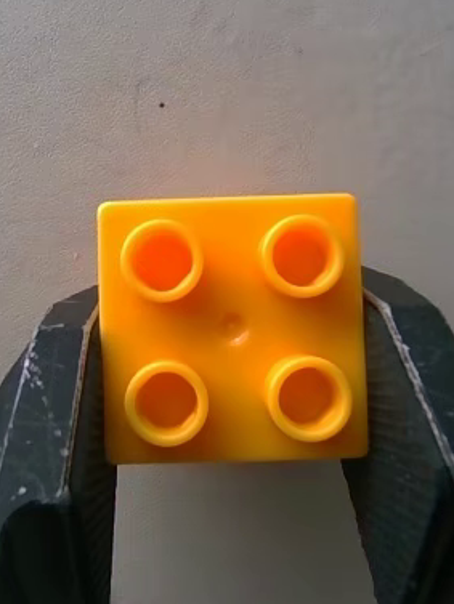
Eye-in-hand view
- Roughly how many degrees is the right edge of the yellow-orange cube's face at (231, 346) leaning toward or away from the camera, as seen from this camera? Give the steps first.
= Normal (right, down, forward): [0.06, 0.05, -1.00]
Result: 4 degrees away.
